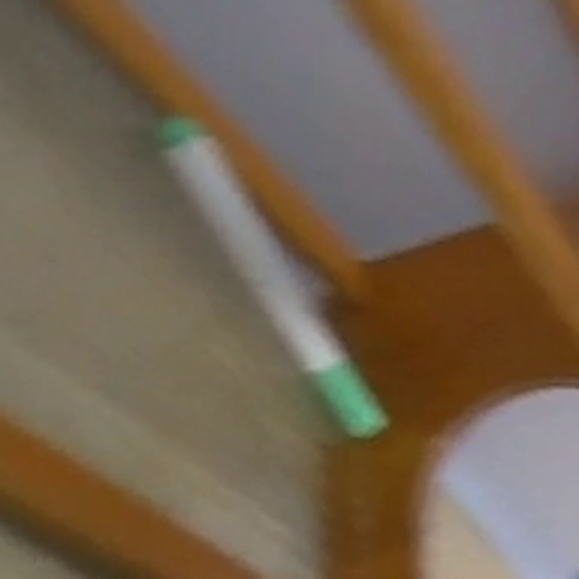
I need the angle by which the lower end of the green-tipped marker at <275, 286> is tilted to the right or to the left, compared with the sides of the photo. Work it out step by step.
Ends: lower <372, 437>; upper <168, 118>
Result: 33° right.
